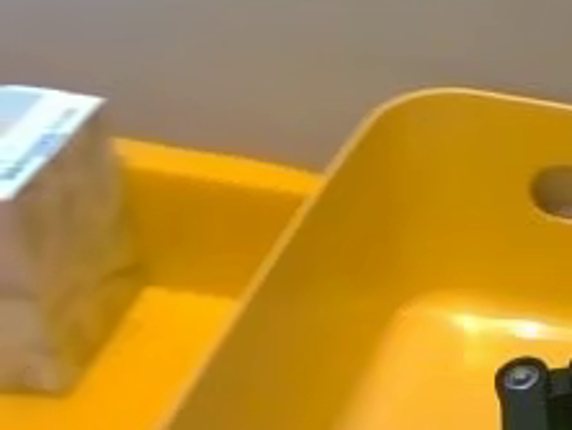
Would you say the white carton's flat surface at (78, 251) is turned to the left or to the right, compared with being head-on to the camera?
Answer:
Right.
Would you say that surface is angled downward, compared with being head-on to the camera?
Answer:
Yes.
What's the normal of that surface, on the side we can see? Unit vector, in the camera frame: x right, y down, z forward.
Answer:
(0.94, 0.15, -0.31)
